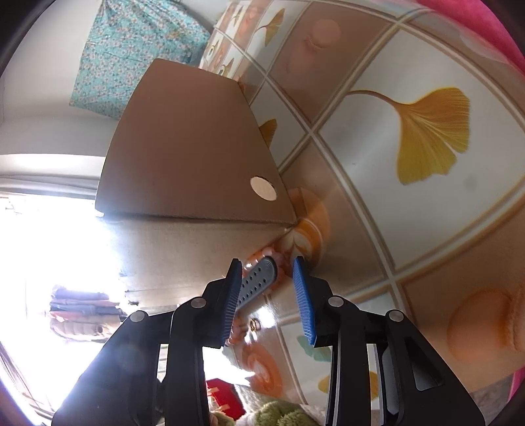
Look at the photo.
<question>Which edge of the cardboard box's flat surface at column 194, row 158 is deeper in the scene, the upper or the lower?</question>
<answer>upper</answer>
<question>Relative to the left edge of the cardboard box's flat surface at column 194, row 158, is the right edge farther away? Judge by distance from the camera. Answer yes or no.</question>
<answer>yes</answer>
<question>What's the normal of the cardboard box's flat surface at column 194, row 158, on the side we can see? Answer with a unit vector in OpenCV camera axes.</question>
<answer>[0.55, -0.52, -0.65]</answer>
